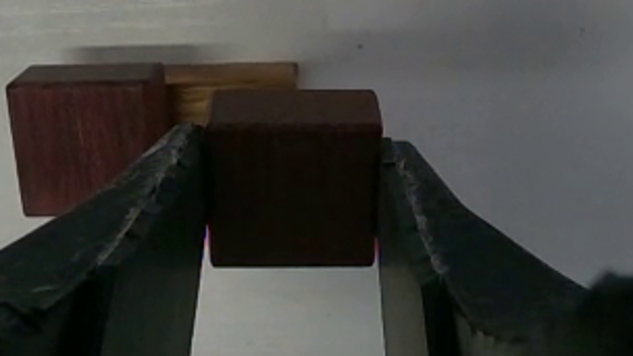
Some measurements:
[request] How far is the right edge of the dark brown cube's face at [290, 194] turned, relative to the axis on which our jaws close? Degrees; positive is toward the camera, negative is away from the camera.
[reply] 2
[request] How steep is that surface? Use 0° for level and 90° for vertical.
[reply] 4°
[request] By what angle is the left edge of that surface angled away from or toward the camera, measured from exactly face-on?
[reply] Away from the camera by 5°
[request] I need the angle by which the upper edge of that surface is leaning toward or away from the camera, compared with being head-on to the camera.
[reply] Toward the camera by 30°
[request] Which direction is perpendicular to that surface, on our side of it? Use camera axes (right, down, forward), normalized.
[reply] [-0.05, 0.48, -0.88]
